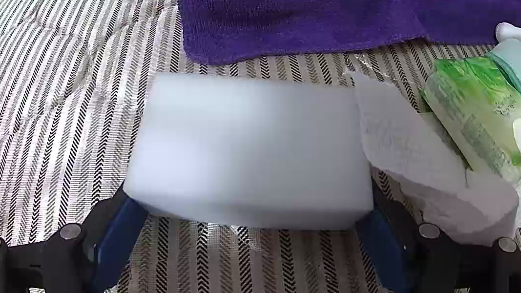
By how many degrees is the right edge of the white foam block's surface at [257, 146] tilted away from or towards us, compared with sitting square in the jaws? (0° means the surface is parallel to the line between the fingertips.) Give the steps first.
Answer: Normal (right, down, forward): [0.06, -0.39, -0.92]
Line between the fingertips: [1.00, 0.00, 0.05]
Result: Away from us by 1°.
